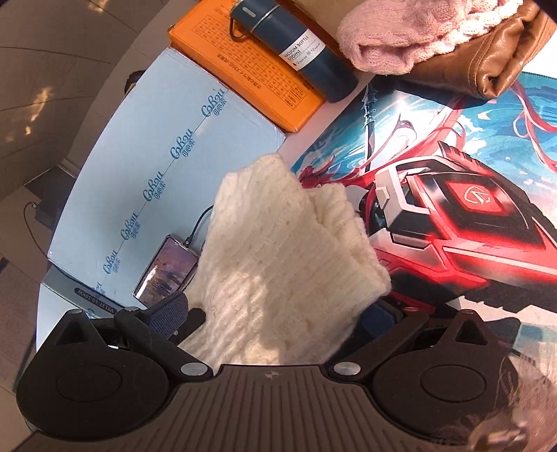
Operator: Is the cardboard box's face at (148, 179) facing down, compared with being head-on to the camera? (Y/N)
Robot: Y
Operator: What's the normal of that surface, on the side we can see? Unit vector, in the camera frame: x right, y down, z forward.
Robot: [0.30, 0.32, -0.90]
